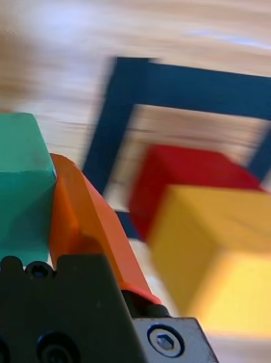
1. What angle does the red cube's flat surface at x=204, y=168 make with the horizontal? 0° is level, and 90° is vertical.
90°
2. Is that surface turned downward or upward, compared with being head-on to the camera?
upward
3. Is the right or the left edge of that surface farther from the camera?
the right edge
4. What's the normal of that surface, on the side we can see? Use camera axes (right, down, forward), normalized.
x=0.31, y=-0.83, z=-0.46
